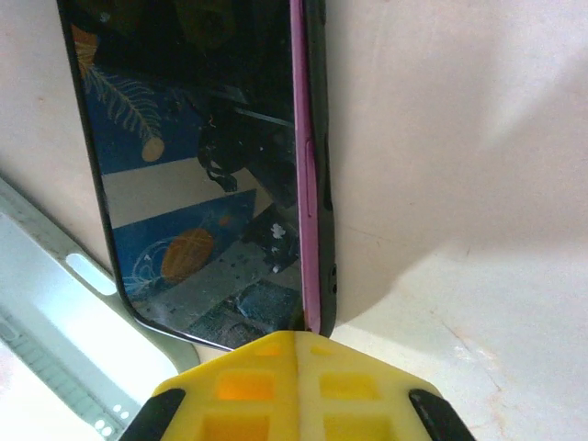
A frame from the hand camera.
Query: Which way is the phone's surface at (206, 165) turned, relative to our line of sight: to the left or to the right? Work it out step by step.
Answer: Normal (right, down, forward): [-0.37, 0.28, -0.89]
Result: To the left.
